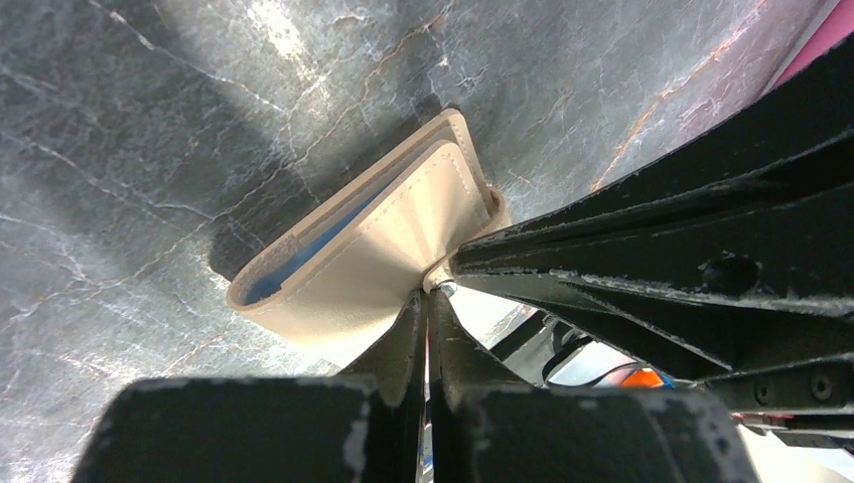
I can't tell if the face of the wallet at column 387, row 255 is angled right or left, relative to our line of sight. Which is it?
right

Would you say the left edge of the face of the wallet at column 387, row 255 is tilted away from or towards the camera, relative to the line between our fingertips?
towards the camera

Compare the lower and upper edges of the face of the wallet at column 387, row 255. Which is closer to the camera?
the upper edge

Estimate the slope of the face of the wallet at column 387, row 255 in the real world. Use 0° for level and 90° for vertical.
2°

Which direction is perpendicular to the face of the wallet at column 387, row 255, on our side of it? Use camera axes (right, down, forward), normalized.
(0.56, 0.57, -0.60)

